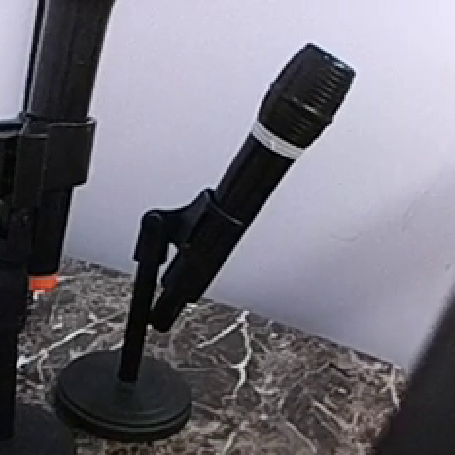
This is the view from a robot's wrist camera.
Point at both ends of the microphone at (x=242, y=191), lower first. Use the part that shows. (x=156, y=328) and (x=332, y=55)
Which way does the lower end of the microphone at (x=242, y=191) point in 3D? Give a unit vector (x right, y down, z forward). x=-0.50, y=0.79, z=0.36
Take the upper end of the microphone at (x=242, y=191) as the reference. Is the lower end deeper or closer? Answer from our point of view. Deeper
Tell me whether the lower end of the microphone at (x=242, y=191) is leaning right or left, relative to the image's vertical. Left
